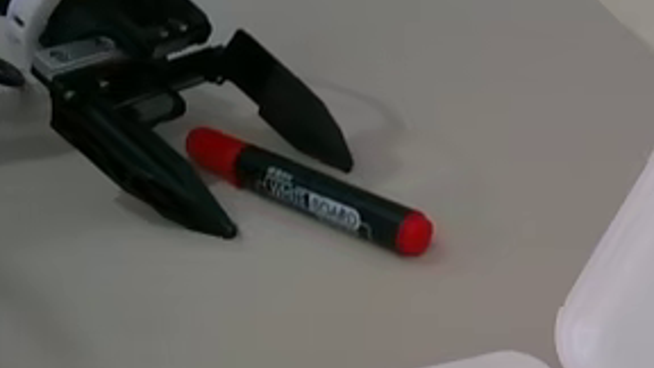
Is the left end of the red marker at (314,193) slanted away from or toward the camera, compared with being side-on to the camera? Away.
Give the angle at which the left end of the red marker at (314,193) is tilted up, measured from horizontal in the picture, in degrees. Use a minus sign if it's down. 23
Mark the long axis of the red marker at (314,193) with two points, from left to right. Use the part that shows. (186,139) and (429,242)
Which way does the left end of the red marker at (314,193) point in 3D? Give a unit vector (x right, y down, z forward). (-0.75, -0.30, 0.59)
